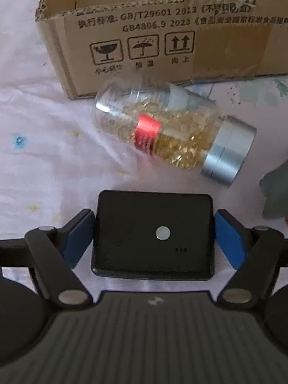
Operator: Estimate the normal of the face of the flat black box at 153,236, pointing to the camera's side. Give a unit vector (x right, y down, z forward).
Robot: x=-0.05, y=-0.30, z=-0.95
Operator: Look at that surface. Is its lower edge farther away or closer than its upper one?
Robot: Closer.
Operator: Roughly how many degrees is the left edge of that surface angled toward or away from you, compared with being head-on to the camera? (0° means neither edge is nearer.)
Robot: 1 degree away from me.
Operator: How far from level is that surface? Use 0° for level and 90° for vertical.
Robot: 4 degrees.
